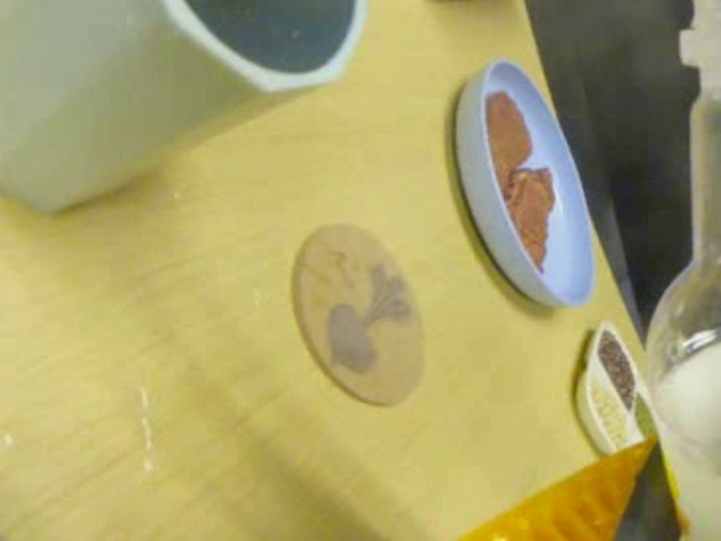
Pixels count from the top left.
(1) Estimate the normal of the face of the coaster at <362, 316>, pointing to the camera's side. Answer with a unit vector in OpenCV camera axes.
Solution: x=0.72, y=-0.32, z=-0.62
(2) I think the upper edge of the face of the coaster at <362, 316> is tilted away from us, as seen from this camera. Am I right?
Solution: Yes
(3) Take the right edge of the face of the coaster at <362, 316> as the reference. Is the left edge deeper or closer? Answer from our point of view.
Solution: Closer
